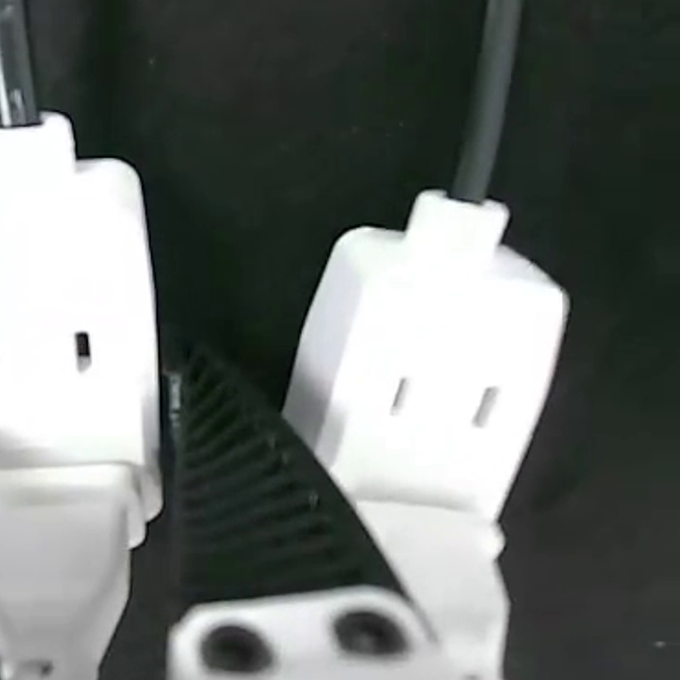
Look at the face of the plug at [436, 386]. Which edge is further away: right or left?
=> the right edge
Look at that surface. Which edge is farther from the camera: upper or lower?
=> the lower edge
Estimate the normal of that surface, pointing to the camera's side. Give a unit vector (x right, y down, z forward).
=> (0.25, 0.28, -0.93)
